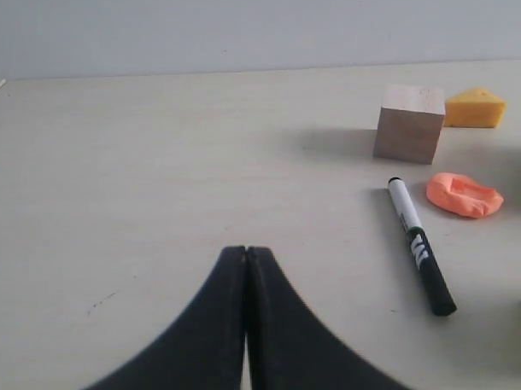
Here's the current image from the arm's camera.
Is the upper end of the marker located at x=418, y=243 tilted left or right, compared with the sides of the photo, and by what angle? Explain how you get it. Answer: Ends: upper x=392, y=177; lower x=446, y=315
Result: left by 22°
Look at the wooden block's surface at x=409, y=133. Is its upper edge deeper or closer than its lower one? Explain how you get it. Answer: Normal (right, down, forward): [-0.29, 0.62, -0.73]
Result: closer
